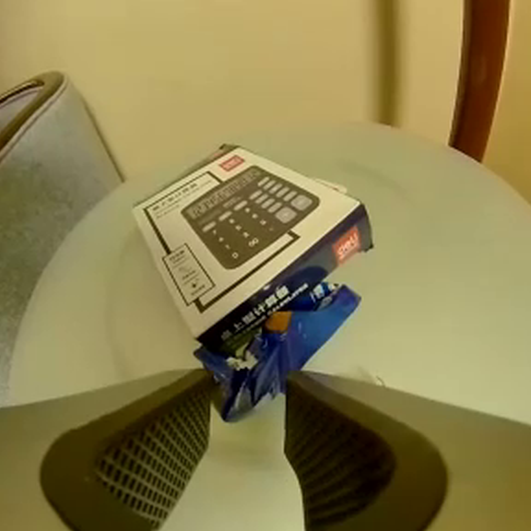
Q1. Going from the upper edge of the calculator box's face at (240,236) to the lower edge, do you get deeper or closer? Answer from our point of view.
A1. Closer.

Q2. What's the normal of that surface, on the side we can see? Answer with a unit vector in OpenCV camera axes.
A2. x=-0.28, y=-0.59, z=-0.76

